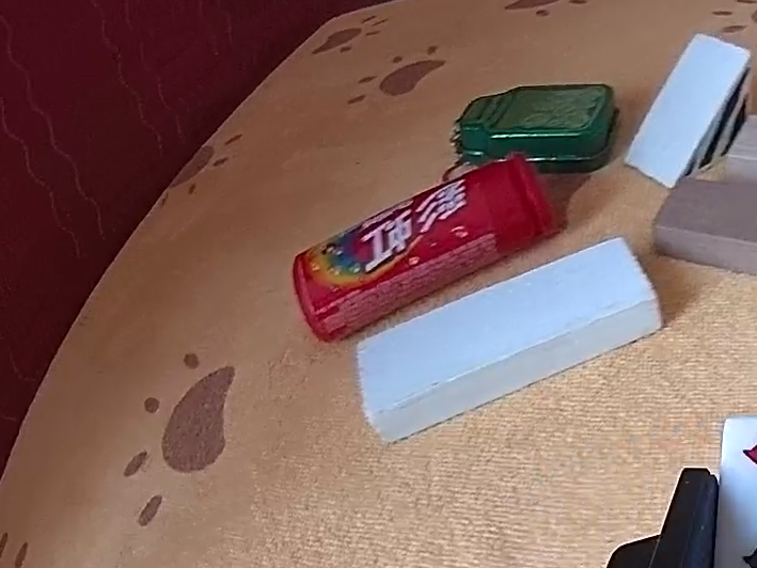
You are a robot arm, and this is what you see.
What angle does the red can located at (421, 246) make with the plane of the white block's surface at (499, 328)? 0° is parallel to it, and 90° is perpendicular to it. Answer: 0 degrees
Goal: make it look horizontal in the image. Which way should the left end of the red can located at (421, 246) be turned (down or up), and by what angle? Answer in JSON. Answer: {"turn": "up", "degrees": 27}
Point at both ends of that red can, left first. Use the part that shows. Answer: (301, 310) and (545, 187)
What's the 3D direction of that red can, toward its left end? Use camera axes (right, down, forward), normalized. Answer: x=-0.89, y=0.43, z=0.11
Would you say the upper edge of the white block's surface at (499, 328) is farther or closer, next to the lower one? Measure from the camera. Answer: farther
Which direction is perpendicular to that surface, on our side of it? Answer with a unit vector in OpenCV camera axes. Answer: x=-0.40, y=-0.67, z=-0.62
